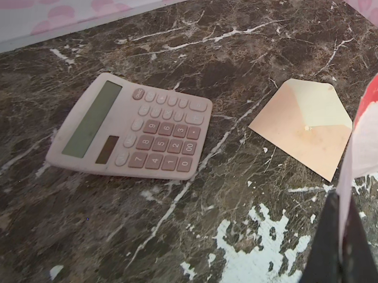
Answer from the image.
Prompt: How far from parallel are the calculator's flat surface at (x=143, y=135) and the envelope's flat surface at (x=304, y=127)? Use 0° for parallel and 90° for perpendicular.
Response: 8 degrees.

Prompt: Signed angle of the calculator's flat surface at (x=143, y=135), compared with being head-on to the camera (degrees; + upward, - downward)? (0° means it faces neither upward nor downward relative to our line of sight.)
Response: 27

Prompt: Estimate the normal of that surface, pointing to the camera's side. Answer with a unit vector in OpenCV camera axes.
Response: (0.08, -0.42, -0.90)

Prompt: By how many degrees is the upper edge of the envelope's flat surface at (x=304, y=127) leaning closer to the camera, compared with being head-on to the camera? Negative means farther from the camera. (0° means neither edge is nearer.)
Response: -29

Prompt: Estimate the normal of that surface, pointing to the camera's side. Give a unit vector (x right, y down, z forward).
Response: (-0.05, -0.44, -0.90)

